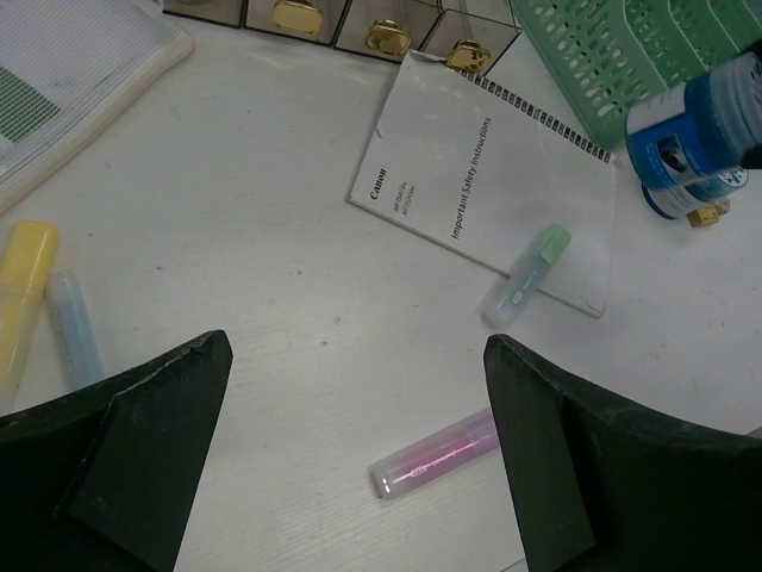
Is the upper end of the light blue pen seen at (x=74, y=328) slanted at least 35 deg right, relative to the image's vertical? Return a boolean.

False

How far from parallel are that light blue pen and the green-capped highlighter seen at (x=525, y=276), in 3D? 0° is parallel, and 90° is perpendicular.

64 deg

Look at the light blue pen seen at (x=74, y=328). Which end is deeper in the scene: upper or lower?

Upper

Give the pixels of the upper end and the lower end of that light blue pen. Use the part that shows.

(x=58, y=271) and (x=91, y=384)

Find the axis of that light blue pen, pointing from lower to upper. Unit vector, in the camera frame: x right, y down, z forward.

(-0.40, -0.90, 0.19)

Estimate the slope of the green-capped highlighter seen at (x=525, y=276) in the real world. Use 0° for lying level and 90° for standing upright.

7 deg

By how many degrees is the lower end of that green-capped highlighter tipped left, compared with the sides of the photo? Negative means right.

37

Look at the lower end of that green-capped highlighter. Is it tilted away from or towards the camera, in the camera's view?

Towards

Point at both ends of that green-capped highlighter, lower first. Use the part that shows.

(x=489, y=323) and (x=563, y=227)

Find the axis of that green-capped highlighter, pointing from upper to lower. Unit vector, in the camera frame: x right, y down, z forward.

(-0.63, 0.69, -0.36)

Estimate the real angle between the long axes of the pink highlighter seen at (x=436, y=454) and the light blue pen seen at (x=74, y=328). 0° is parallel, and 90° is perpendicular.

89 deg

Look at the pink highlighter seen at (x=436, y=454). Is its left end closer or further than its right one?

Closer

